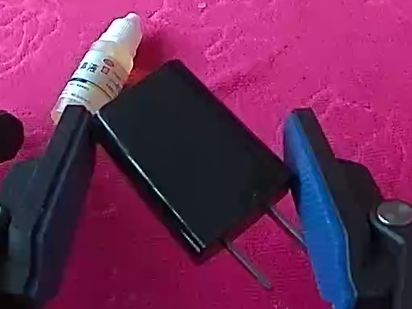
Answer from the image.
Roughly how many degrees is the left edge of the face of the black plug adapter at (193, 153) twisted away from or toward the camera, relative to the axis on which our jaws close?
Away from the camera by 1°
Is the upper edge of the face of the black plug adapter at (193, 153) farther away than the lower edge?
Yes
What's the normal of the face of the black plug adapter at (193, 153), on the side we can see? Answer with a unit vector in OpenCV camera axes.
[0.01, -0.31, -0.95]
